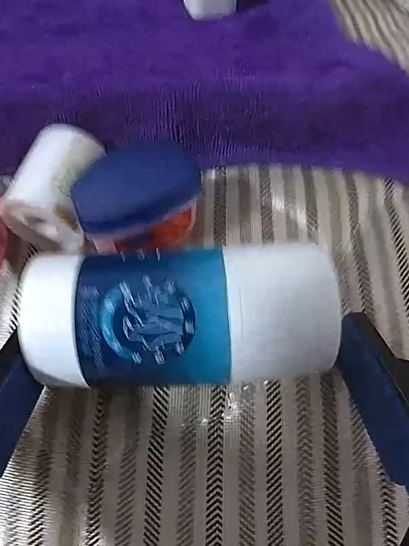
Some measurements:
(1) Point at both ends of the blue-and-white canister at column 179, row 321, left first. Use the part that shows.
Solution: column 17, row 321 and column 341, row 309
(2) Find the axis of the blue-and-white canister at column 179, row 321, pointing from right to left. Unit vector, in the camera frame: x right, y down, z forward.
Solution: (-1.00, 0.05, -0.03)
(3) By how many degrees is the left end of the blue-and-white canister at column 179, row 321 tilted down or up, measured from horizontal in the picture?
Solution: 2 deg down.
